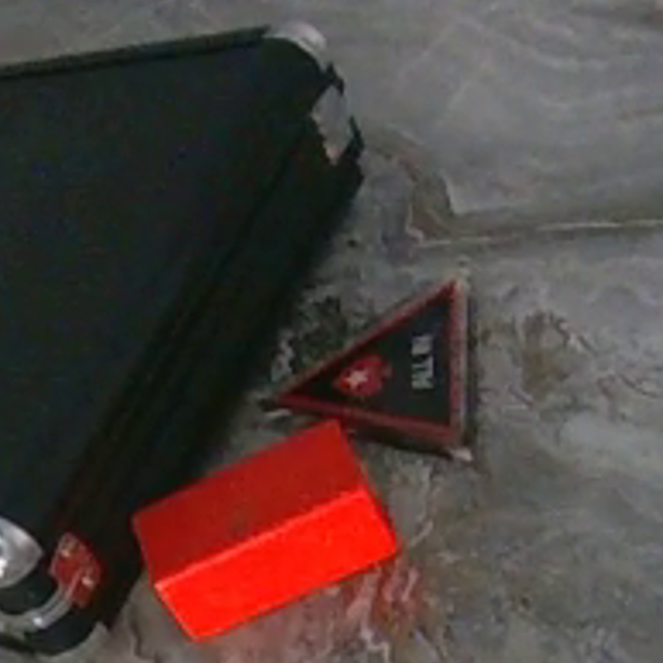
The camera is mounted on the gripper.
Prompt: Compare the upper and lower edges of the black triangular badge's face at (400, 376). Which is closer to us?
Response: lower

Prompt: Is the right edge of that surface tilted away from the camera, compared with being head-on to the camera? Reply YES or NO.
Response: NO

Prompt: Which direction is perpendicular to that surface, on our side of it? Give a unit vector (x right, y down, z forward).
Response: [-0.32, -0.67, -0.67]

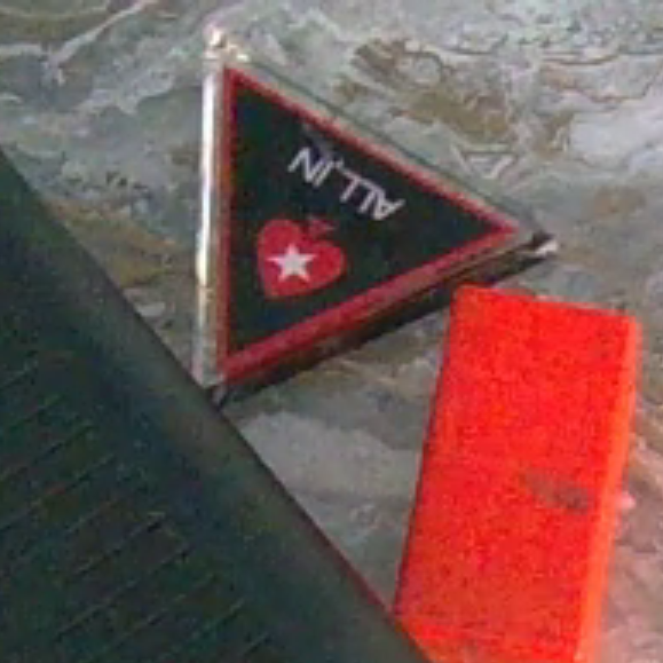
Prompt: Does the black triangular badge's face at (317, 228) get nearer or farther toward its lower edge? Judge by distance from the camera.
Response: nearer

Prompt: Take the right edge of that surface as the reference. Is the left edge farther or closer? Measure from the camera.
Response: farther

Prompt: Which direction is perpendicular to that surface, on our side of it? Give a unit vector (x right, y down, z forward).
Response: [-0.14, -0.49, -0.86]

